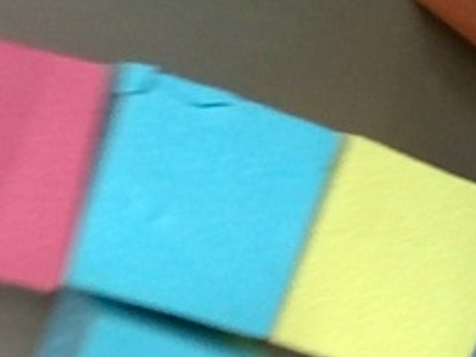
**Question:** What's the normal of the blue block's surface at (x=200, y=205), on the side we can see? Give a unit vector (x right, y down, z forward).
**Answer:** (0.30, 0.10, -0.95)

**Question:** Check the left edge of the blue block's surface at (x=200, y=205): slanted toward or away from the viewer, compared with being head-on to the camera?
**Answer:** toward

